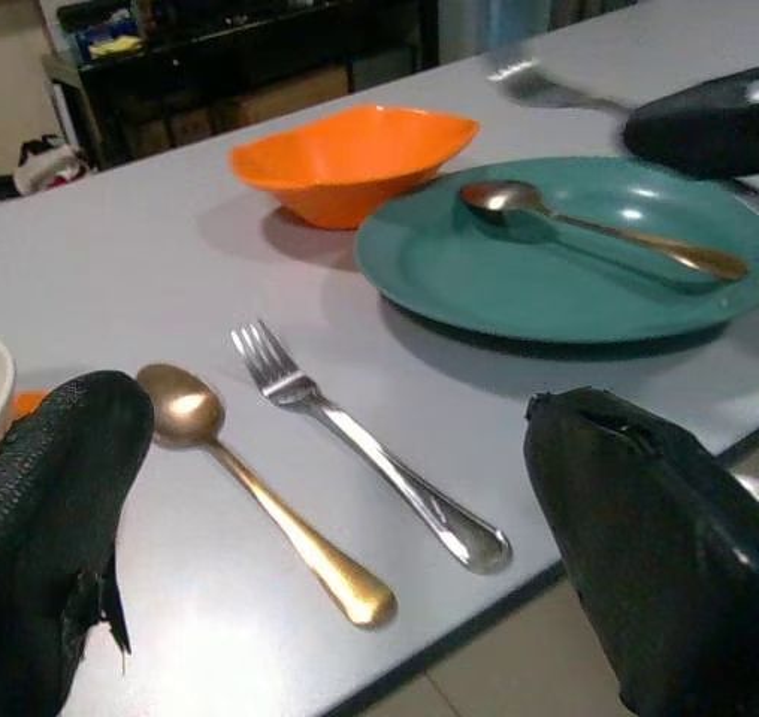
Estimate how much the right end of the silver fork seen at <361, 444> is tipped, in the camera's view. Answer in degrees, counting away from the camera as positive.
-39

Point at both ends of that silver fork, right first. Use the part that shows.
<504, 567> and <232, 332>

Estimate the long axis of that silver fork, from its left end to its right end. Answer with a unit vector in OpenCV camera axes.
x=0.64, y=0.44, z=-0.63

